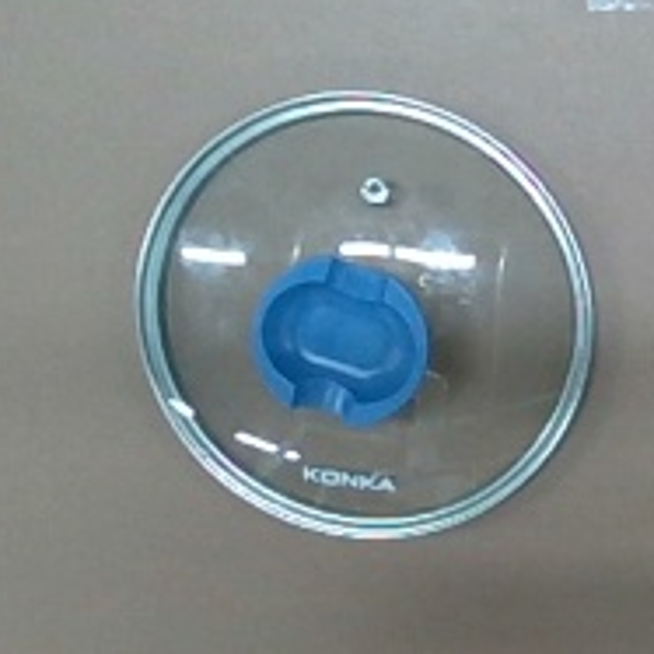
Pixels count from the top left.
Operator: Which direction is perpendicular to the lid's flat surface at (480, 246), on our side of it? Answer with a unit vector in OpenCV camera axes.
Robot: (-0.21, 0.15, -0.97)
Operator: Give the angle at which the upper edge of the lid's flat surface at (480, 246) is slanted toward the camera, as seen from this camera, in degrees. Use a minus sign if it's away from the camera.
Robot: 5
